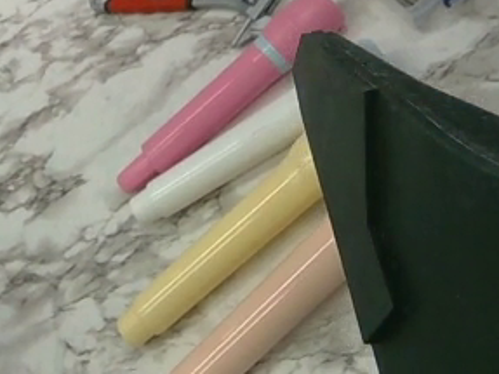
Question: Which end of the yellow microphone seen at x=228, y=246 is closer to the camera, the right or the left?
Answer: Right.

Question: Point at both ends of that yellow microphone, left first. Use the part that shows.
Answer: x=125, y=338 and x=325, y=158

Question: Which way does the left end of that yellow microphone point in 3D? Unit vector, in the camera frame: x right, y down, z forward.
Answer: (-0.74, 0.65, 0.18)

